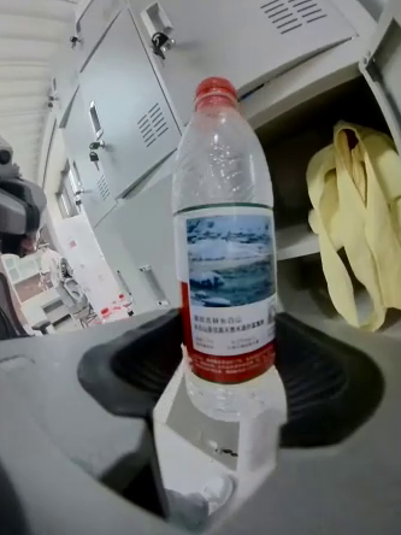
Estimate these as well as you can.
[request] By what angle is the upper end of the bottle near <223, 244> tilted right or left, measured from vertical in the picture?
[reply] 3° left.
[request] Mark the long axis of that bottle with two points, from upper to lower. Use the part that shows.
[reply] <214, 77> and <233, 420>
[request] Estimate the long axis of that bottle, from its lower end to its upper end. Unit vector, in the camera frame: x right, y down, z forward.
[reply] [-0.05, -1.00, -0.07]
